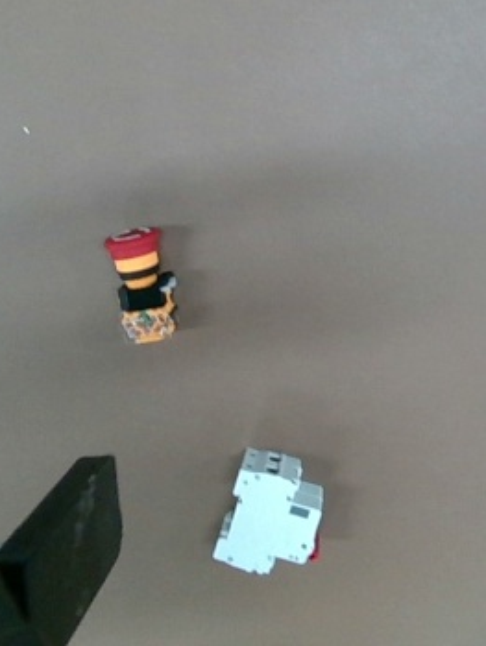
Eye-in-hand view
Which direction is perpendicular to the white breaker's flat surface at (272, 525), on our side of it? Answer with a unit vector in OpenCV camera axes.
(-0.15, 0.28, -0.95)
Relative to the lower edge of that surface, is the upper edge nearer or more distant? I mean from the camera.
nearer
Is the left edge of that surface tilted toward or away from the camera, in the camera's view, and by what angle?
away from the camera by 7 degrees
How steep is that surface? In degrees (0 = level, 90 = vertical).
1 degree
